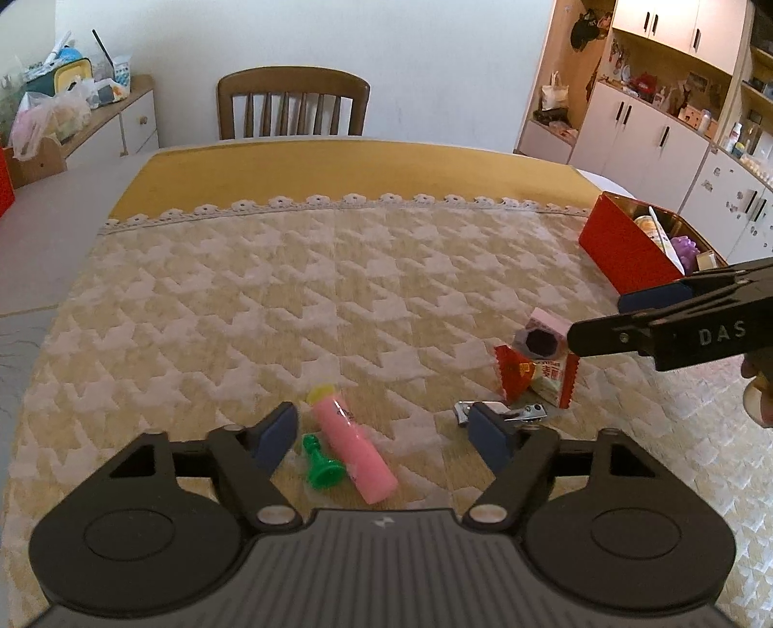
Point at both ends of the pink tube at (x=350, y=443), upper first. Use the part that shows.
(x=317, y=387) and (x=385, y=498)

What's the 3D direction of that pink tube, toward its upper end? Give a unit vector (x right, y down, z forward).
(-0.52, -0.66, 0.54)

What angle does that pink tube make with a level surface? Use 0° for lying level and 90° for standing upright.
0°

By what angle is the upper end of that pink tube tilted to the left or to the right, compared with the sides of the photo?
31° to the left

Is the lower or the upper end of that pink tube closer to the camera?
the lower end

